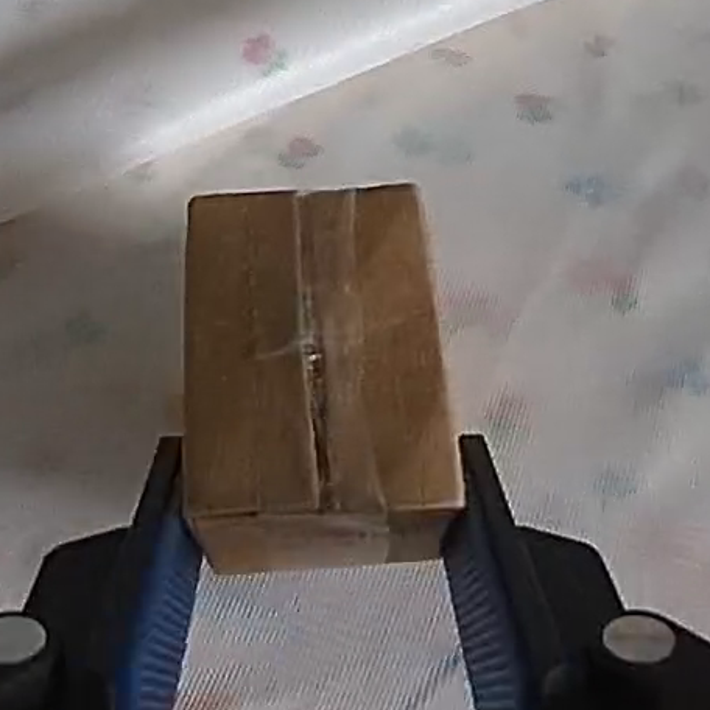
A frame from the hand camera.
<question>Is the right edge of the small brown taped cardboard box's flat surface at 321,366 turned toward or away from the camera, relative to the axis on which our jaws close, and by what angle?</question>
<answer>1° toward the camera.</answer>
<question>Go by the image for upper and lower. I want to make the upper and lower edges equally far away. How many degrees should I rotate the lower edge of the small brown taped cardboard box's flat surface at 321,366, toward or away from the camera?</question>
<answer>Turn it 31° away from the camera.</answer>
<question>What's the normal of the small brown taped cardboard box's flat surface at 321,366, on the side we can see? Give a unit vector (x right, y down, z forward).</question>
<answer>[0.02, -0.52, -0.85]</answer>
